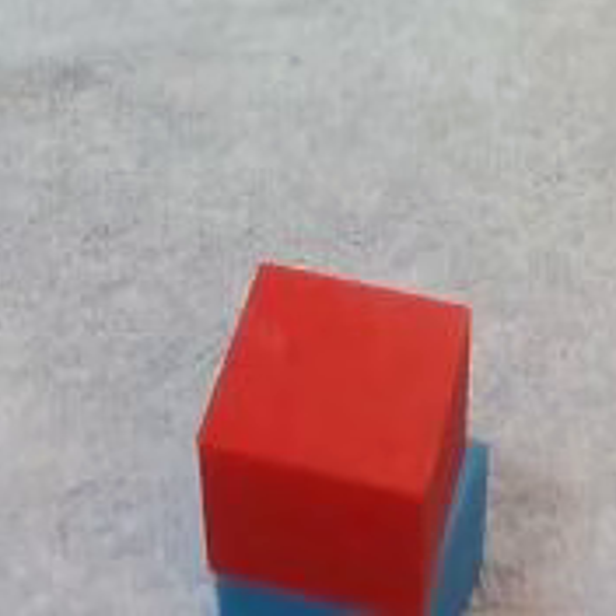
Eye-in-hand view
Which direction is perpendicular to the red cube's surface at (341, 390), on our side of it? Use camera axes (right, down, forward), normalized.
x=-0.01, y=-0.63, z=-0.78
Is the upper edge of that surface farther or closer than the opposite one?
Farther.
